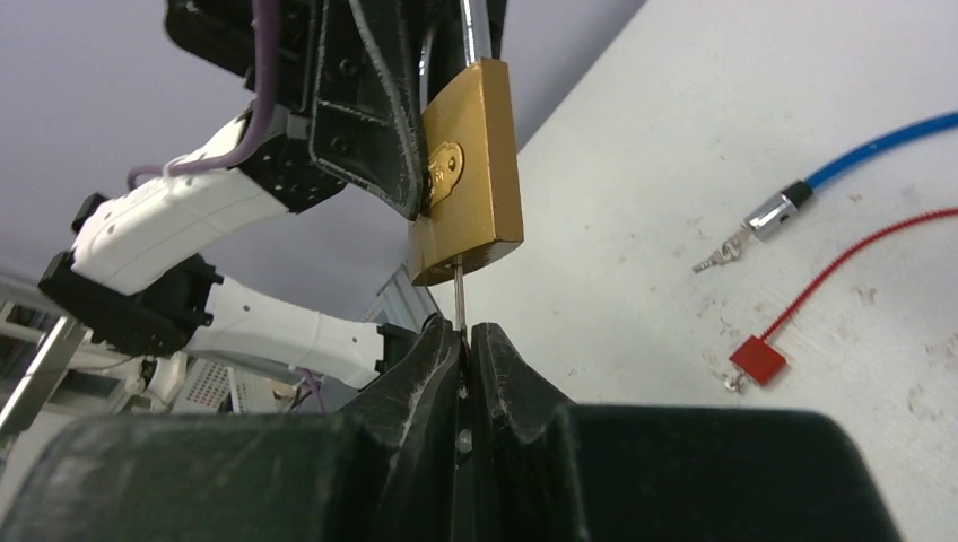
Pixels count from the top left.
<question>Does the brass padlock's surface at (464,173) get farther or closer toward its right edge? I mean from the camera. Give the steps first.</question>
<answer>Normal (right, down, forward): (-0.83, -0.05, -0.56)
Result: Closer.</answer>
